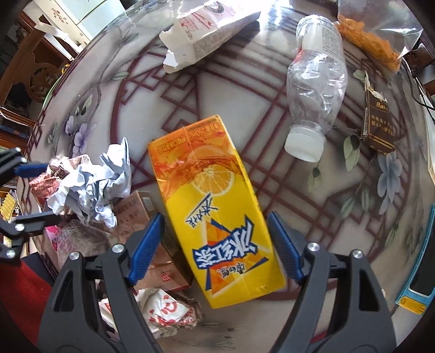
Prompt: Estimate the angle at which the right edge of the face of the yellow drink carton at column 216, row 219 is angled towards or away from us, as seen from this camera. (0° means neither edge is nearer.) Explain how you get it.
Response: Normal (right, down, forward): x=-0.10, y=-0.10, z=-0.99
Result: 7° towards

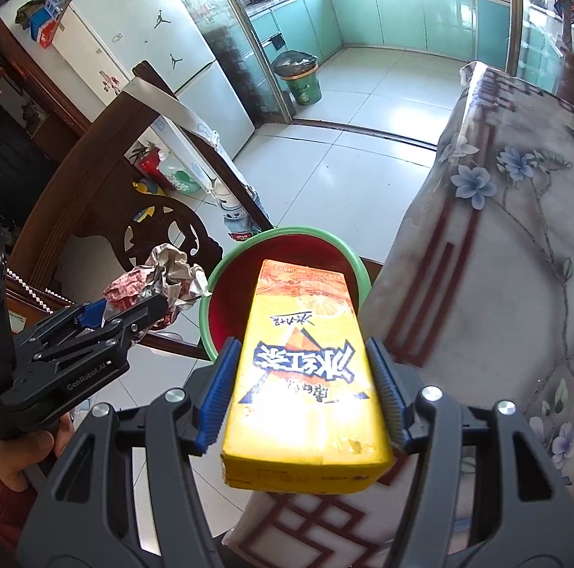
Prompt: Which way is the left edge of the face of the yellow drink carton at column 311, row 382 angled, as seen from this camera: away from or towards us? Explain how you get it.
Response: Normal (right, down, forward): x=0.11, y=-0.85, z=-0.52
Result: Towards

